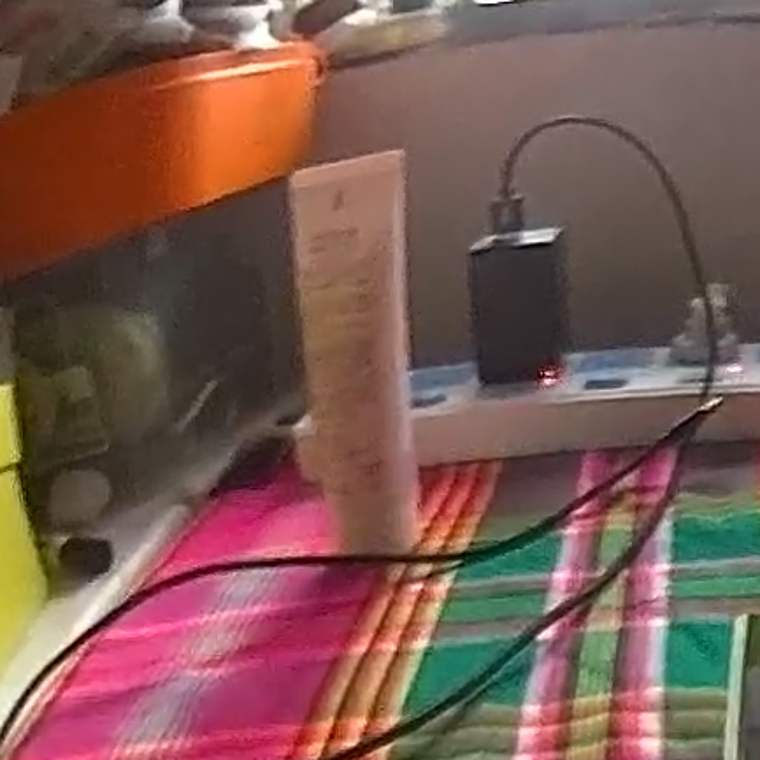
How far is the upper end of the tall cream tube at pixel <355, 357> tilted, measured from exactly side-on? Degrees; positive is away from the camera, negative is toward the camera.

-8

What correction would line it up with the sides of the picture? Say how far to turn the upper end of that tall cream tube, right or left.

Turn it right by 4 deg

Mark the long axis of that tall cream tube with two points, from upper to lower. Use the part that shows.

<349, 158> and <376, 557>

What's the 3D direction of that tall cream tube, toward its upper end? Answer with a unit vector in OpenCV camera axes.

x=-0.13, y=-0.98, z=-0.15

